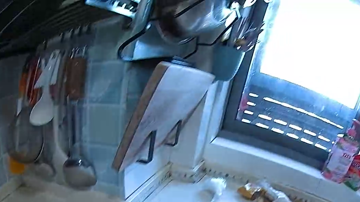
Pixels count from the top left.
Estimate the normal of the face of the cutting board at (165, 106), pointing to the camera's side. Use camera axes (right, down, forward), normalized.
x=0.80, y=0.51, z=-0.32
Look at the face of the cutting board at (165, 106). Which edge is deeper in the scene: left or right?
Right
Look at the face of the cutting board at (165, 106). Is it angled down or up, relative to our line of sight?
Down
